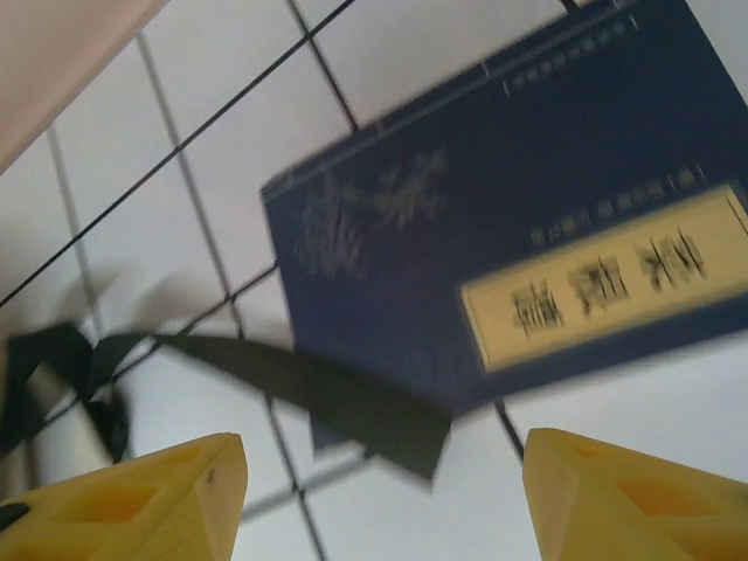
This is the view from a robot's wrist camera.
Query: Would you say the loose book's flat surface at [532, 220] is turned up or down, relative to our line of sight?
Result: up
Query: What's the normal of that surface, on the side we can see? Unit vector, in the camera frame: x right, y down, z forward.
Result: x=-0.43, y=-0.15, z=-0.89
